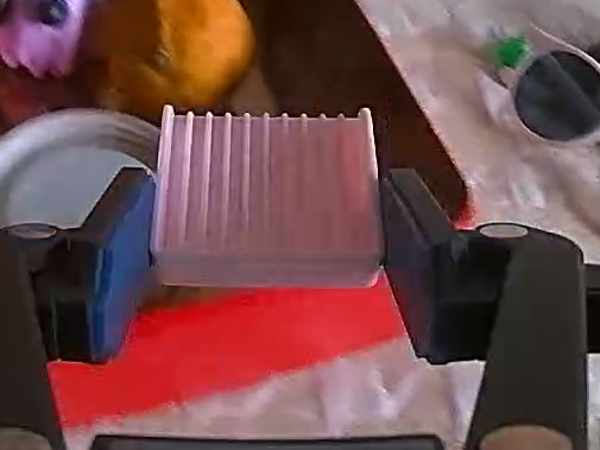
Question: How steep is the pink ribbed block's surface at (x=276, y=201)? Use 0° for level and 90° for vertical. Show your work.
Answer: Normal (right, down, forward): [0.01, -0.51, -0.86]
Up: [0.14, -0.55, -0.83]
Result: 8°

